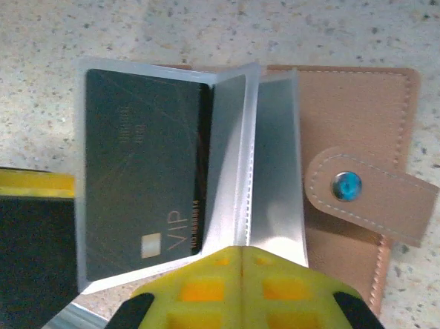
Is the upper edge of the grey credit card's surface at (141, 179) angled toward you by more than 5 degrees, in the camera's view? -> Yes.
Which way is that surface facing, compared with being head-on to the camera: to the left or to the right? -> To the right.
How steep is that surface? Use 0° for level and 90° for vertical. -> 58 degrees.
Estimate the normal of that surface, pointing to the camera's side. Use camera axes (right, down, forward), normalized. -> x=0.51, y=0.25, z=-0.82
